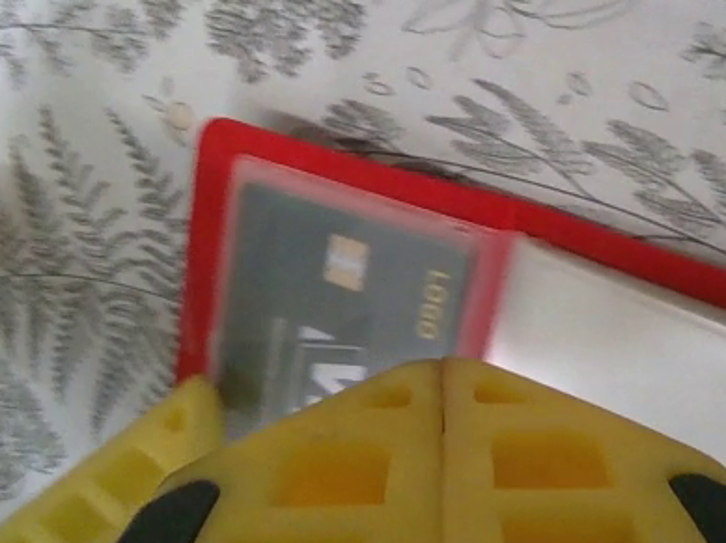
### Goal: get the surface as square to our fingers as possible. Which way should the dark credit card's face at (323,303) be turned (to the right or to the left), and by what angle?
Turn it 23 deg to the right.

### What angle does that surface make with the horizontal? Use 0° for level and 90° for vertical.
7 deg.

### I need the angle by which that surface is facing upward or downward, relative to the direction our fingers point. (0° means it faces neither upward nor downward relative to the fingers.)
17 deg upward.

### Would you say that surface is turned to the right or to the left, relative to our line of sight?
To the left.

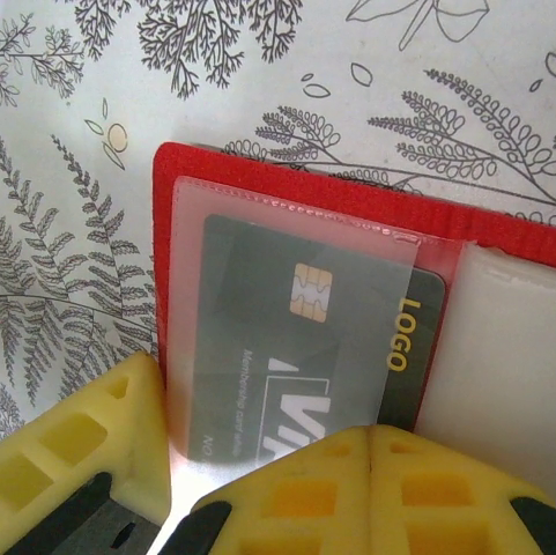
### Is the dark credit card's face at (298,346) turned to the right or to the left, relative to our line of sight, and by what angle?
34 deg to the left.

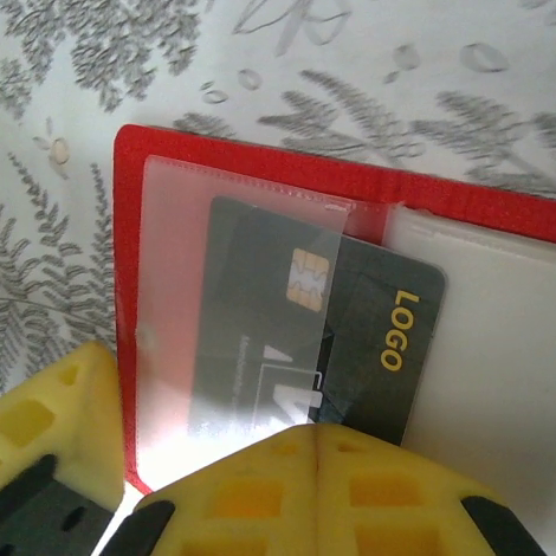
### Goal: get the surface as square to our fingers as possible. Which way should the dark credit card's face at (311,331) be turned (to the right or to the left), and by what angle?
Turn it 32 deg to the right.

